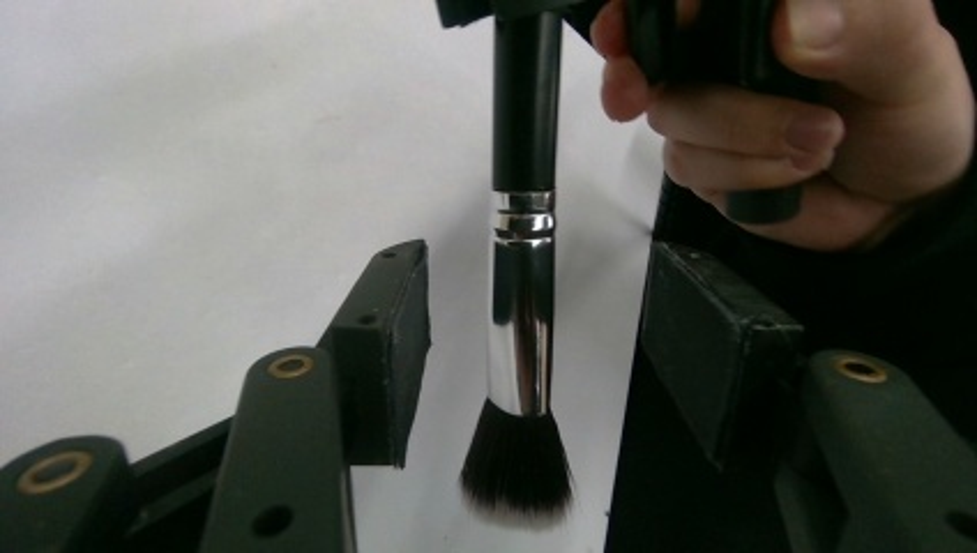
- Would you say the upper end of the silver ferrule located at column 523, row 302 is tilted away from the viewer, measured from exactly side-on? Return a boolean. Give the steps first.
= Ends: upper column 525, row 191; lower column 521, row 415
Axis, lower to upper (right, down, forward): x=0.00, y=-0.97, z=-0.23
Result: False
